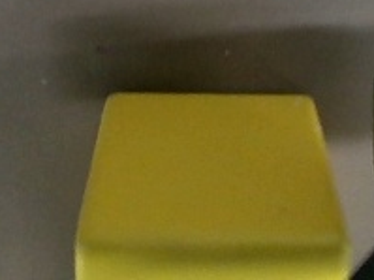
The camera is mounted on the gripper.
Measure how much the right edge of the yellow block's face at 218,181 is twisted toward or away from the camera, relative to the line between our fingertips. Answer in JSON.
{"direction": "away", "degrees": 1}

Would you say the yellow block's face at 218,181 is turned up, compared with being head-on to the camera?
Yes

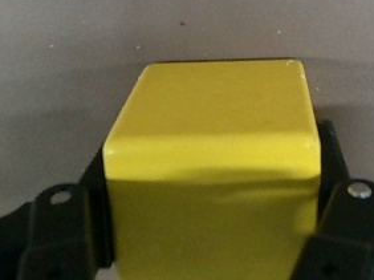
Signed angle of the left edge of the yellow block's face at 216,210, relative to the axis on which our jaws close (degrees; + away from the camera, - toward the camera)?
1

